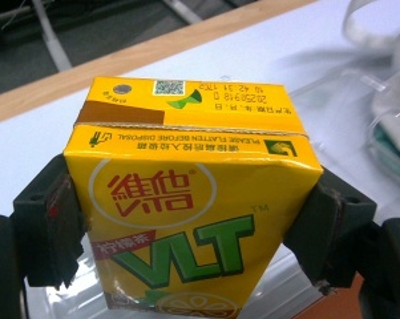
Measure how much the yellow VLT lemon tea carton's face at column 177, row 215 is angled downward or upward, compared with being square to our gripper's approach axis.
22° down.
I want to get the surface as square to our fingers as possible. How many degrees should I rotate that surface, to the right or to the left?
Turn it 4° right.
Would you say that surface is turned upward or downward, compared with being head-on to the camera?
Down.
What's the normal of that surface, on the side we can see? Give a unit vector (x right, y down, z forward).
x=0.06, y=0.64, z=-0.77
